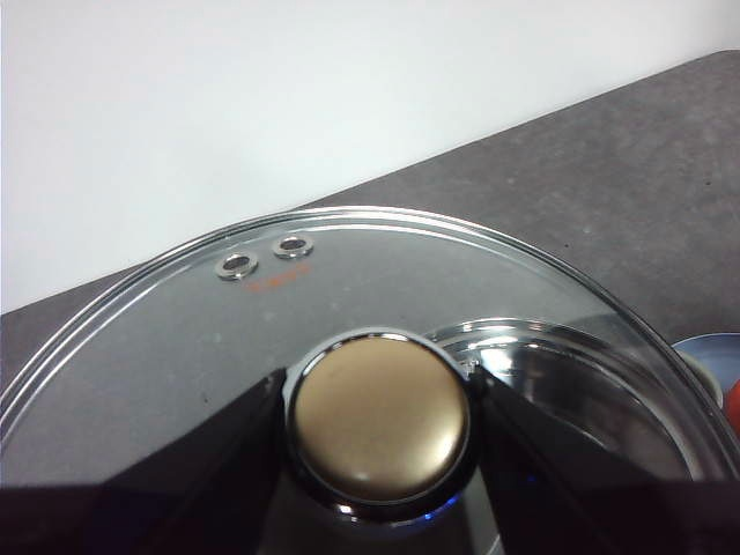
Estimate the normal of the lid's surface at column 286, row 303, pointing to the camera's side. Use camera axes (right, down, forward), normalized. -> x=-0.03, y=-0.64, z=-0.77
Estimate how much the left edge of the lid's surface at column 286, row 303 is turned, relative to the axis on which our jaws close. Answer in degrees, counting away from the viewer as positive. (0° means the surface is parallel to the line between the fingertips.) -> 1
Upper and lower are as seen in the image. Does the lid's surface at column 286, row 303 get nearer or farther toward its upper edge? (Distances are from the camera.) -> farther
